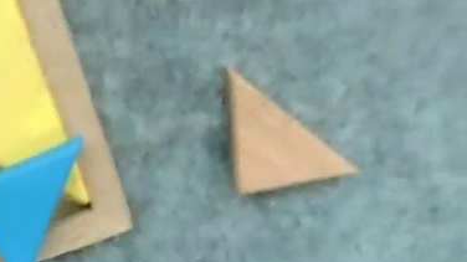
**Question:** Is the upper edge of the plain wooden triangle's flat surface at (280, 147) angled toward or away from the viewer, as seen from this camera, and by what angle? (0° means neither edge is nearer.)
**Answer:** 13 degrees toward

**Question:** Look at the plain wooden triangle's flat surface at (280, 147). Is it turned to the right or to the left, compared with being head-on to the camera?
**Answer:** right

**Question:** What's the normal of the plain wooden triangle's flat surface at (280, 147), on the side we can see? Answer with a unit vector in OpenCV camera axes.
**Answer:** [0.24, 0.18, -0.95]

